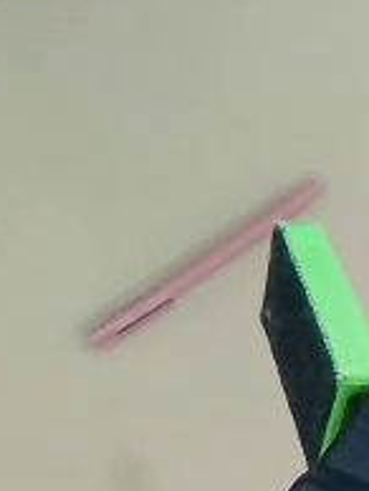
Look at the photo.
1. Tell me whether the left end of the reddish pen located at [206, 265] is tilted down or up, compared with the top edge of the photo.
Down
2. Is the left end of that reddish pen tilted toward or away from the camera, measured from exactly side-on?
Toward the camera
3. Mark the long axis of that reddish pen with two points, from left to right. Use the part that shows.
[90, 344] and [319, 182]
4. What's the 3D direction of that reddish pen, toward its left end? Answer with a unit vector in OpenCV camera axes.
[-0.81, 0.56, -0.15]
